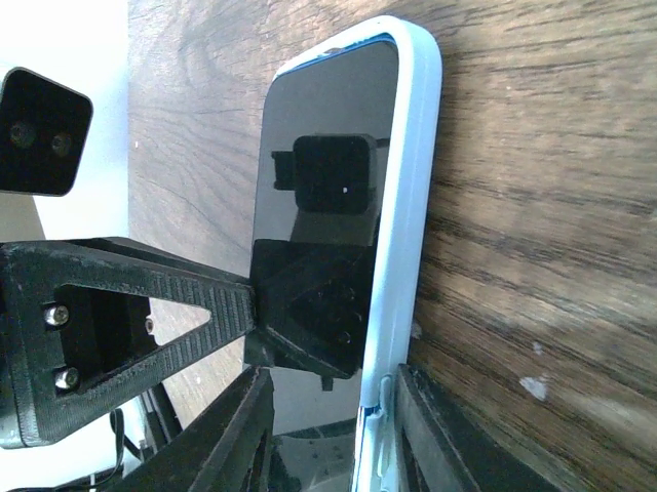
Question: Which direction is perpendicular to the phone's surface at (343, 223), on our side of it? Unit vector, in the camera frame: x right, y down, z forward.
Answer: [-0.83, 0.00, -0.56]

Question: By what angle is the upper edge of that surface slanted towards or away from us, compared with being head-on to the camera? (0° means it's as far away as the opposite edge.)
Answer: 3° away from us

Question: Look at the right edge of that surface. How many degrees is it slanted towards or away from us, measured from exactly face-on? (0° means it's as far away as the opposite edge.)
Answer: 54° towards us

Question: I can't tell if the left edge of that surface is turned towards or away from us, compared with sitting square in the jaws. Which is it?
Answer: away from us

